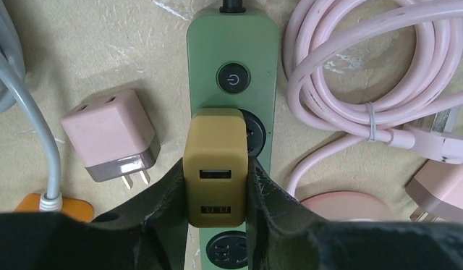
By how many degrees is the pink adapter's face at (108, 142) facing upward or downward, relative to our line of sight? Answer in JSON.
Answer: {"direction": "down", "degrees": 28}
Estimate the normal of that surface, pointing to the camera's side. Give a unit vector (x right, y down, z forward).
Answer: (0.04, 0.42, -0.90)
